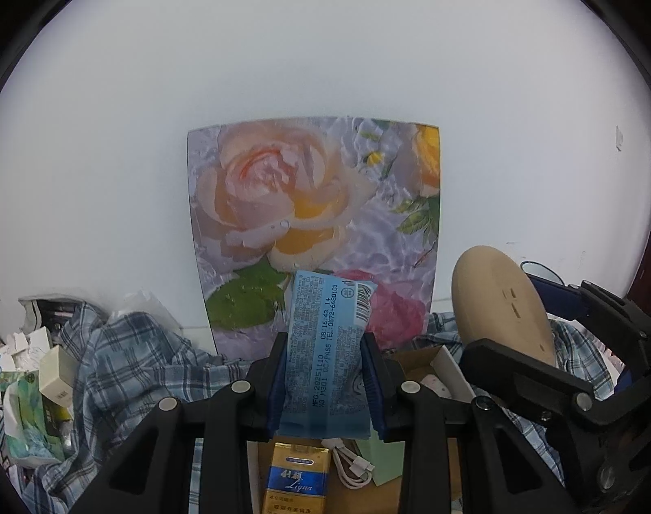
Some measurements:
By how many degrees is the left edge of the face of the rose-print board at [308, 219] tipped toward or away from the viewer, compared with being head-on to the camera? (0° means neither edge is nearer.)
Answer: Toward the viewer by 2 deg.
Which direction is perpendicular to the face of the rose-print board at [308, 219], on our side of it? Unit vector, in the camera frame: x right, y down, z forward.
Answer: (0.11, 0.25, -0.96)
